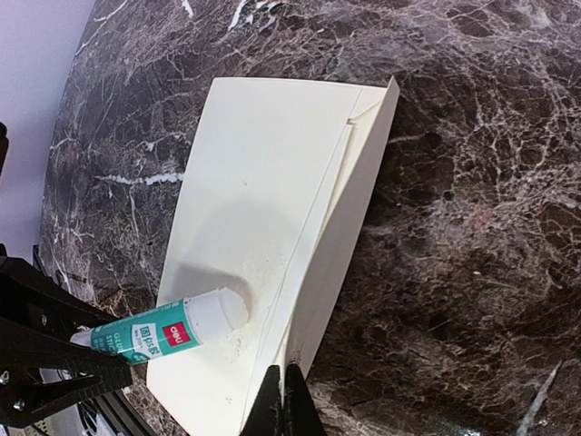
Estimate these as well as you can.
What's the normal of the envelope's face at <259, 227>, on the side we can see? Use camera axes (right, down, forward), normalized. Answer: x=-0.56, y=-0.08, z=-0.83
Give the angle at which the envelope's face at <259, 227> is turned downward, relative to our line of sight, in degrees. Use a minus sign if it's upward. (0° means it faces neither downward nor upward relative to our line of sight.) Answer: -4
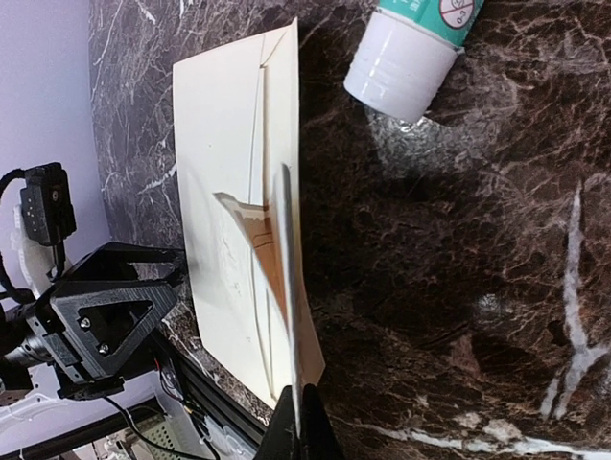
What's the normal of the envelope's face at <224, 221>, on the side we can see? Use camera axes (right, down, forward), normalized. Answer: x=-0.73, y=0.22, z=-0.65
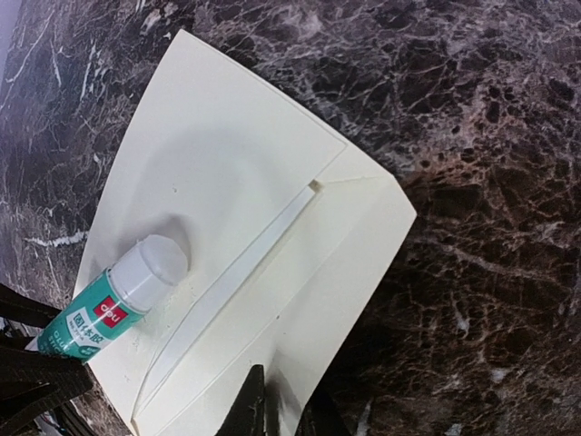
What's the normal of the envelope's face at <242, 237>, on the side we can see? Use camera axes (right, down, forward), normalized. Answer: x=-0.47, y=0.04, z=-0.88
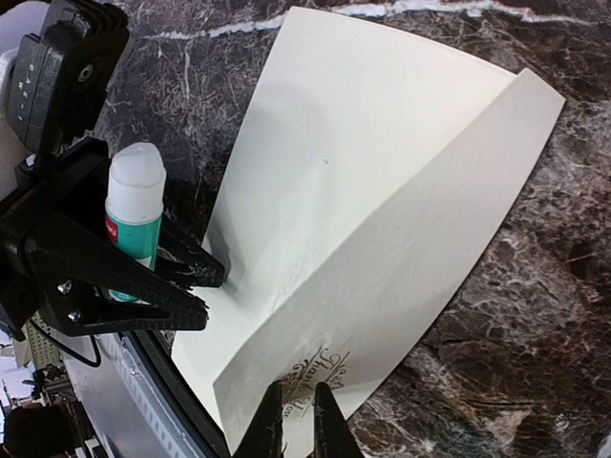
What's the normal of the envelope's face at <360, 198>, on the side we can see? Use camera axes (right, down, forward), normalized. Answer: x=-0.61, y=0.04, z=-0.79
